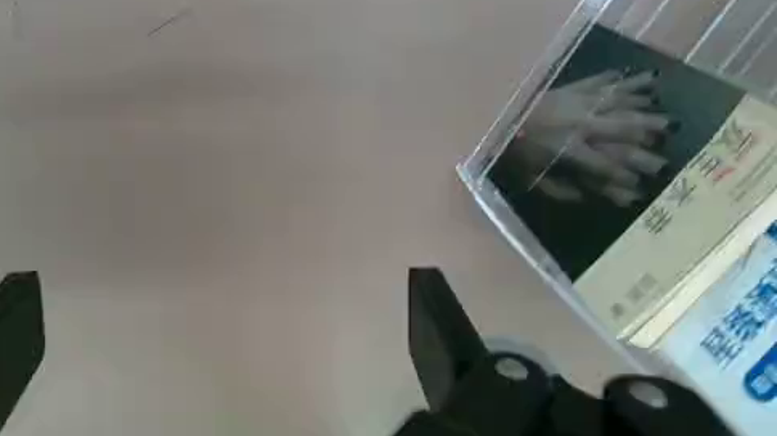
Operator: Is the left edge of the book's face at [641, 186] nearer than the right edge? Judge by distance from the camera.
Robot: No.
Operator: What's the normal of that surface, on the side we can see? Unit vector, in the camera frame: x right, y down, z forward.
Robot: [-0.74, -0.38, -0.55]
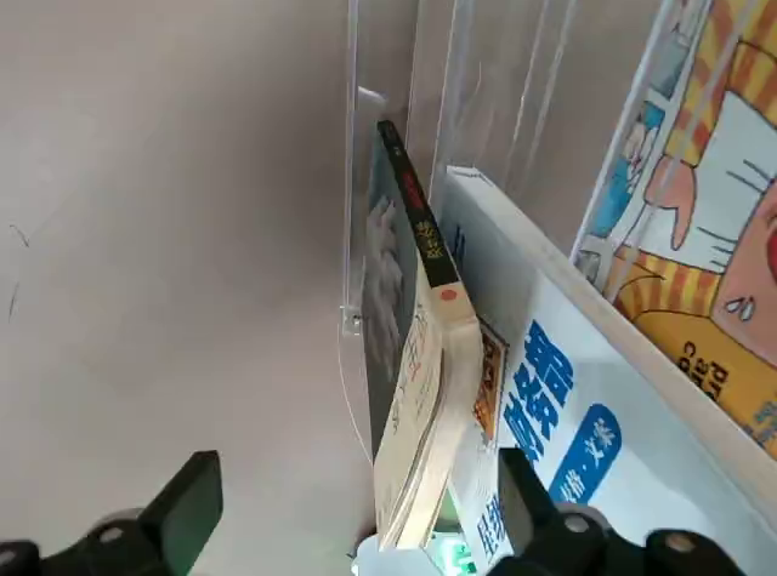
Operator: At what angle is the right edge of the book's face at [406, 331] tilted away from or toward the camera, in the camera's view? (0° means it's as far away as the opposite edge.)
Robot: Toward the camera by 76°.
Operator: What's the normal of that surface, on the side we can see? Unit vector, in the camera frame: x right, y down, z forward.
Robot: [-0.98, -0.01, -0.20]
